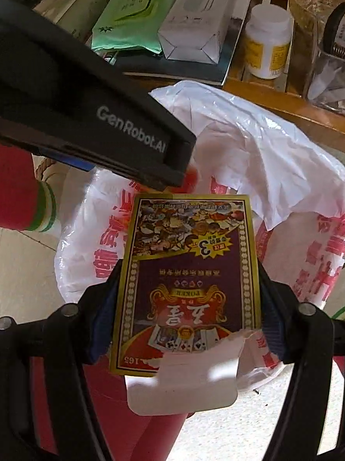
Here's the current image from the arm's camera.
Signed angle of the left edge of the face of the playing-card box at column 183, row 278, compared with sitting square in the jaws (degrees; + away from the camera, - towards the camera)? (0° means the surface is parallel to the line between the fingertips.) 2
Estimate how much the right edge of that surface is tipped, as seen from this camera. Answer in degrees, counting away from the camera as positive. -3
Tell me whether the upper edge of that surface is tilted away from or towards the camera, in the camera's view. Away from the camera.
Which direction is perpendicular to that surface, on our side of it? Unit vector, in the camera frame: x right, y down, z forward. x=-0.09, y=-0.51, z=-0.86
